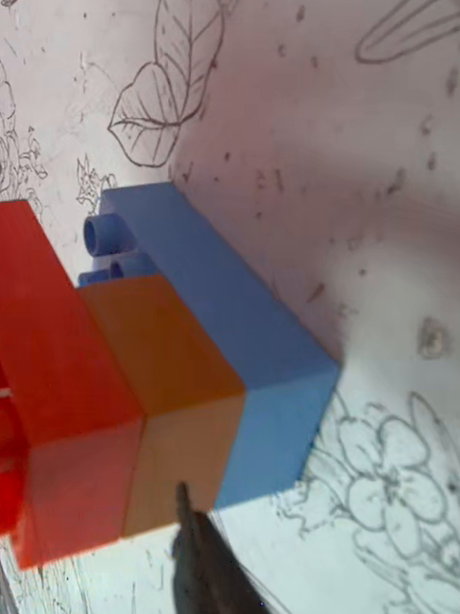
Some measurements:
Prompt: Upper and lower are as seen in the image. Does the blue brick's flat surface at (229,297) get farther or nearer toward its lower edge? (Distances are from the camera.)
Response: Nearer.

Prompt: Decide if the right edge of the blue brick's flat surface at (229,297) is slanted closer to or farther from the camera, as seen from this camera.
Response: Farther.

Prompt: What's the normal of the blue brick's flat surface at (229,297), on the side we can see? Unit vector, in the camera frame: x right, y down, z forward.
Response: (0.18, -0.75, -0.63)

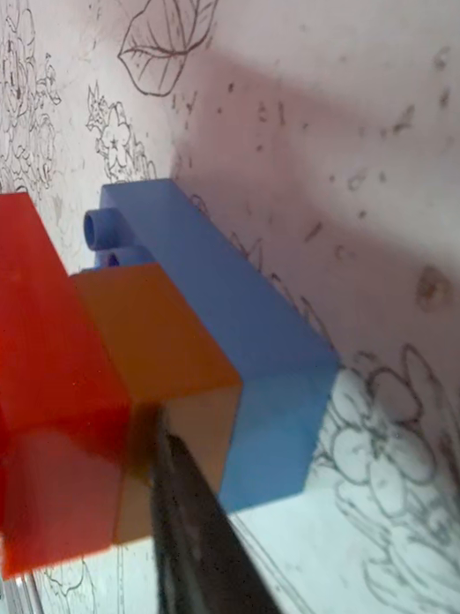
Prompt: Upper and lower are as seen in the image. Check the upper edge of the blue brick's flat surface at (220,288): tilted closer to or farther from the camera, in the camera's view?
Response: Farther.

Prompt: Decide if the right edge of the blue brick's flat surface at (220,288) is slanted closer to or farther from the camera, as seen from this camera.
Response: Farther.

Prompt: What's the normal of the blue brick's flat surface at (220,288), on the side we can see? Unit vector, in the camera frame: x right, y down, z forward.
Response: (0.19, -0.79, -0.59)

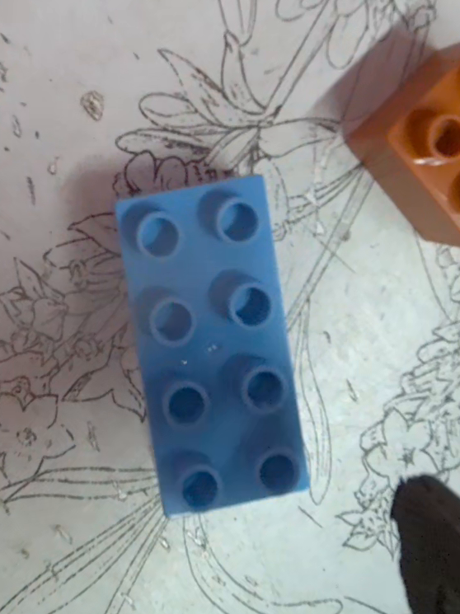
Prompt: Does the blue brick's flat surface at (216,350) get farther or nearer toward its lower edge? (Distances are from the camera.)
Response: Farther.

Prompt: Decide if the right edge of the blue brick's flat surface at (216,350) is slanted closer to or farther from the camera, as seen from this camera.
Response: Farther.

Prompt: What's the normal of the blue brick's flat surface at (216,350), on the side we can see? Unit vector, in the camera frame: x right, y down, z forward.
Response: (0.19, 0.17, -0.97)

